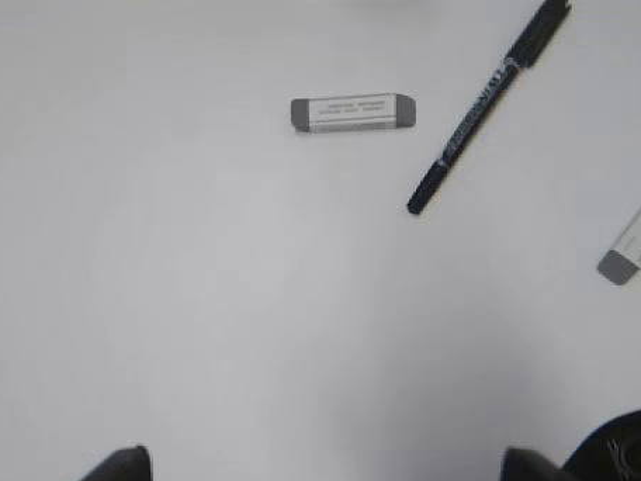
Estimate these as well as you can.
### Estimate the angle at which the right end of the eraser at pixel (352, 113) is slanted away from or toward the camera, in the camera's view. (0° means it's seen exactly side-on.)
1° toward the camera.

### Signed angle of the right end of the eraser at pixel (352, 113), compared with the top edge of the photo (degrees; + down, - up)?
-3

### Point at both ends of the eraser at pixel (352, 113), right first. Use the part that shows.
(415, 109) and (291, 117)

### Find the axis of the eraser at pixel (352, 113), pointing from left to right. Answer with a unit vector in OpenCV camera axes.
[1.00, -0.04, -0.07]

